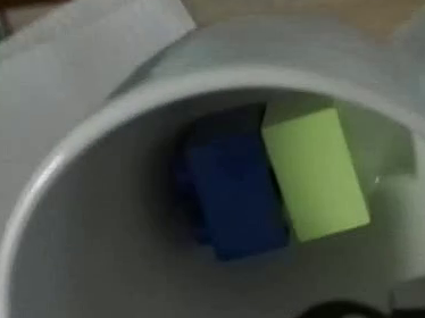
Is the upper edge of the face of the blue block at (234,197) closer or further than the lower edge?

closer

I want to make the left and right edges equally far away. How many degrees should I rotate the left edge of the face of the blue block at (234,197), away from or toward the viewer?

turn it away from the viewer by 1 degree

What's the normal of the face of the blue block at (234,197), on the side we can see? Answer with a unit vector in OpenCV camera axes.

x=0.00, y=0.27, z=-0.96

